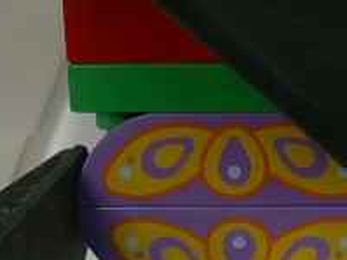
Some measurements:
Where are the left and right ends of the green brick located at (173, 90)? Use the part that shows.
(68, 86) and (275, 93)
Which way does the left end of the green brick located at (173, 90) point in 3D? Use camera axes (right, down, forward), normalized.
[-0.93, -0.05, 0.36]
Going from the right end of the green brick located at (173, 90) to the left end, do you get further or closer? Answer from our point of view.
Further.
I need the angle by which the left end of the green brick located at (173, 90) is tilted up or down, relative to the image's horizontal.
2 degrees up.
